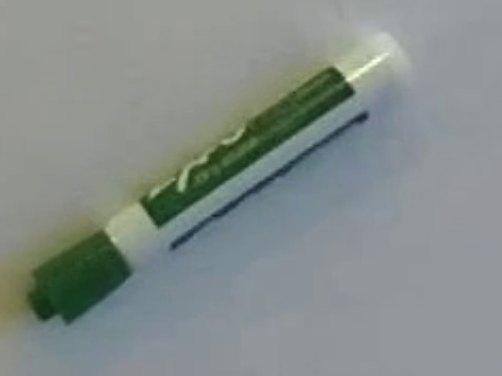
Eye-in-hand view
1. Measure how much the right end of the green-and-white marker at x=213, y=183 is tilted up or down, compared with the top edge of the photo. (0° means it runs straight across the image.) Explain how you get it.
Ends: right x=400, y=49; left x=33, y=312
Result: 36° up
